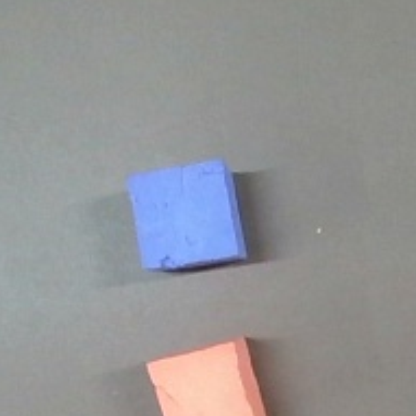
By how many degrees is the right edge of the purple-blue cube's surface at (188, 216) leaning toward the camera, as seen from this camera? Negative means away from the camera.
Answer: 11
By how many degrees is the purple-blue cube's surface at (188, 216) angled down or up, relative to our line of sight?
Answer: 6° up
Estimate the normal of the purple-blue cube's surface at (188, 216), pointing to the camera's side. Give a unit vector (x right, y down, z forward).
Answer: x=-0.16, y=-0.11, z=-0.98
